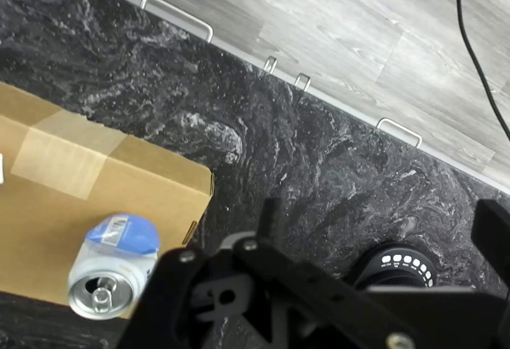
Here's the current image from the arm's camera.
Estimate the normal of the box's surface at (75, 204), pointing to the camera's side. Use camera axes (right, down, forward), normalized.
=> [0.09, 0.37, -0.92]
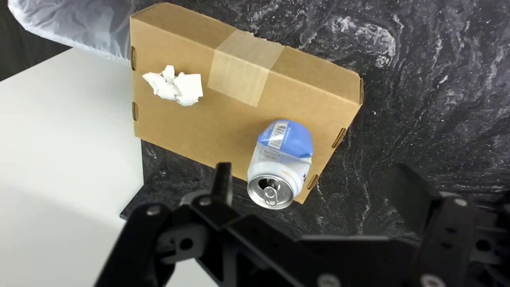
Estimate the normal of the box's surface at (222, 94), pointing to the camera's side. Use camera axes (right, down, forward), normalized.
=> [-0.28, 0.59, -0.76]
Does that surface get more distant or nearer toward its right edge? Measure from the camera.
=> Nearer
